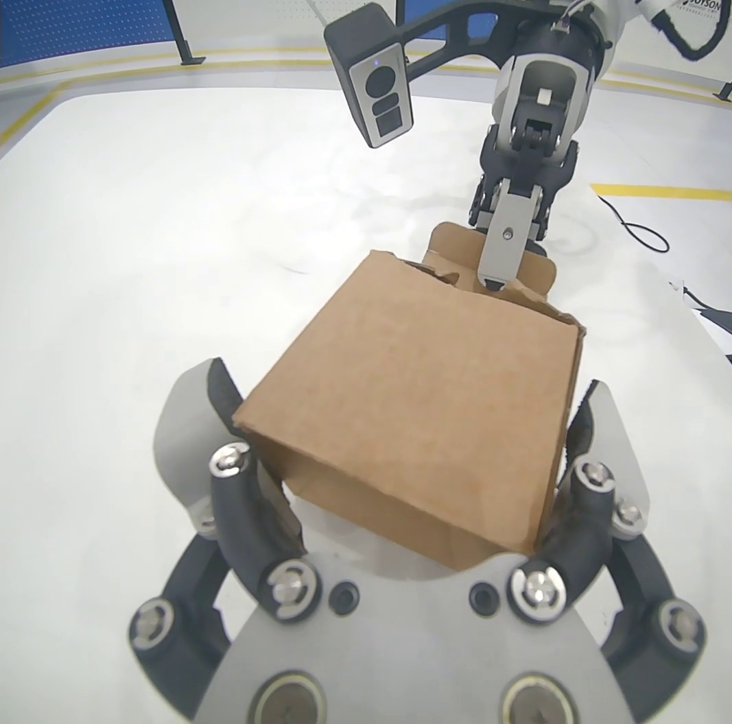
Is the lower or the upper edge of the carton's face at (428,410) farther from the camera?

the upper edge

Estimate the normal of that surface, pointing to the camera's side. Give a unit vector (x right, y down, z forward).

[-0.03, -0.54, -0.84]

